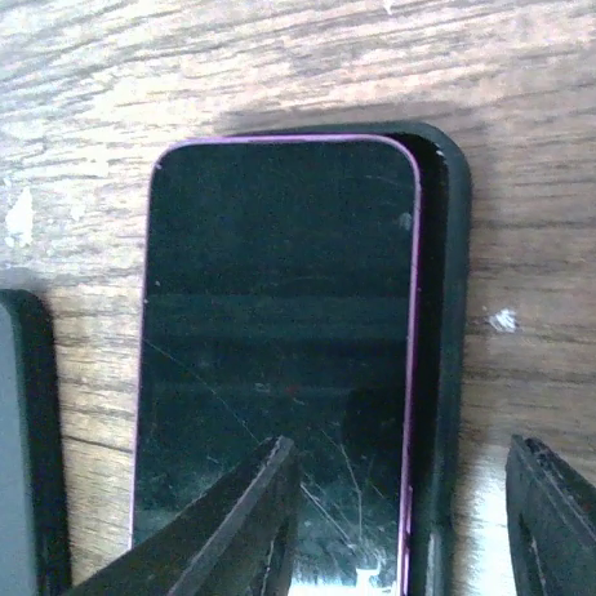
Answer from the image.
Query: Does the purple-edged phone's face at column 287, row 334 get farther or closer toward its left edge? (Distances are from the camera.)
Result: Farther
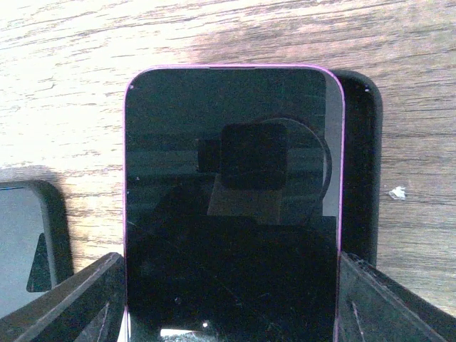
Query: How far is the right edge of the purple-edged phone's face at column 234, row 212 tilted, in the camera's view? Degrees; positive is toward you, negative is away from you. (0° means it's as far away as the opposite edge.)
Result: 2
